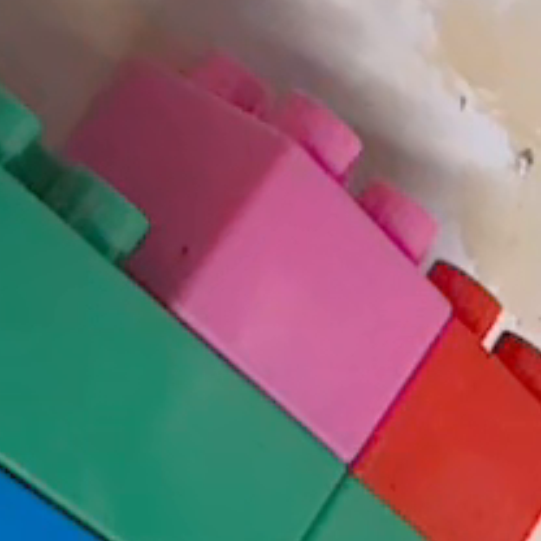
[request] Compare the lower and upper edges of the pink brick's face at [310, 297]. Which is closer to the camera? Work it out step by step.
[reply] Normal (right, down, forward): (0.58, 0.32, -0.75)
Result: upper
